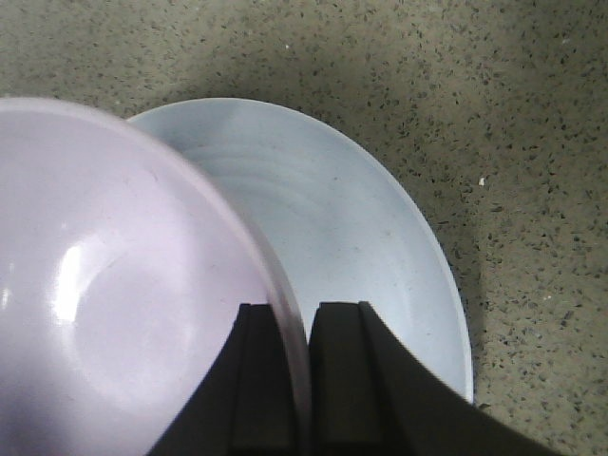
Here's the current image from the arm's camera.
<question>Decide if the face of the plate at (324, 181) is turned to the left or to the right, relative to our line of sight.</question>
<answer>to the left</answer>
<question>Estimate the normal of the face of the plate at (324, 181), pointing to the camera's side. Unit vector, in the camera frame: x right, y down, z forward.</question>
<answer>x=-0.31, y=0.05, z=-0.95</answer>
